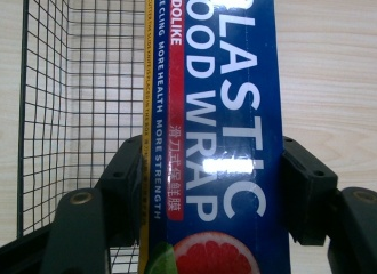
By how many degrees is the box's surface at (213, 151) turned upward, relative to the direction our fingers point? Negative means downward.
30
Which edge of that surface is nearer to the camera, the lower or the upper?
Lower
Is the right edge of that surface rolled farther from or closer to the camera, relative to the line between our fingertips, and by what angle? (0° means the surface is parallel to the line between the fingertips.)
9° farther
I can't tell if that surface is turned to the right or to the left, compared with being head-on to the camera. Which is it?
Right
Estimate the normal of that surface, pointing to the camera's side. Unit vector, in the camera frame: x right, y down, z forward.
[0.17, -0.21, -0.96]
